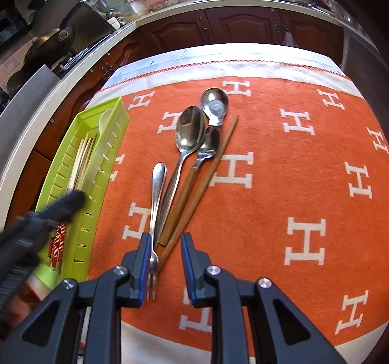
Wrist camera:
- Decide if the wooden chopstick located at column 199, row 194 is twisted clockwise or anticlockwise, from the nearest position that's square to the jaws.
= Clockwise
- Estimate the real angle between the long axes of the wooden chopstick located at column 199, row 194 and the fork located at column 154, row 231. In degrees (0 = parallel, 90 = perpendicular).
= 31°
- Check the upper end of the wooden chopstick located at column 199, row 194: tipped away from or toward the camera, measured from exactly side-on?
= Away from the camera
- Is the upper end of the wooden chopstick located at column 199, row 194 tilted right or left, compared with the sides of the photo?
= Right
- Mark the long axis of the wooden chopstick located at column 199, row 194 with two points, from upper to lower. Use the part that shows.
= column 237, row 115 and column 155, row 270
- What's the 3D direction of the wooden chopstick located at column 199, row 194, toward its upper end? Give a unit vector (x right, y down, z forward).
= [0.46, -0.84, 0.29]
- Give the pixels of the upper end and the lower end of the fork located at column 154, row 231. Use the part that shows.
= column 157, row 162 and column 152, row 300
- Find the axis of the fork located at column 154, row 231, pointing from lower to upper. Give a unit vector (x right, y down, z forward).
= [-0.04, -0.90, 0.44]
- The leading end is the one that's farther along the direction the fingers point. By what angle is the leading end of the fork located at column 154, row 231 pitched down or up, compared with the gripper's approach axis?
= Up by 52°
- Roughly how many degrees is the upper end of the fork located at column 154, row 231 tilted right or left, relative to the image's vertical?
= Right by 2°
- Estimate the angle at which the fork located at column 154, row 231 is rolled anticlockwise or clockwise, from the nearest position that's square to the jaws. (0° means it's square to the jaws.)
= Clockwise by 2°
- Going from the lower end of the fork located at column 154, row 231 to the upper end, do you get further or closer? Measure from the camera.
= Further
